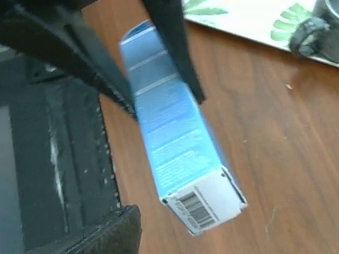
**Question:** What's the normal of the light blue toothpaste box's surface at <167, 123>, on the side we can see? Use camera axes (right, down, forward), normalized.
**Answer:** [-0.42, -0.67, -0.62]

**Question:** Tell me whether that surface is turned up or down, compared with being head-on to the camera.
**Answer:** up

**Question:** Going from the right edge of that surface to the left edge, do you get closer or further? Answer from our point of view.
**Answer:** further

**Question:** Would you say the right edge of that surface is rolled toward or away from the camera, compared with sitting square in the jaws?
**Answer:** toward

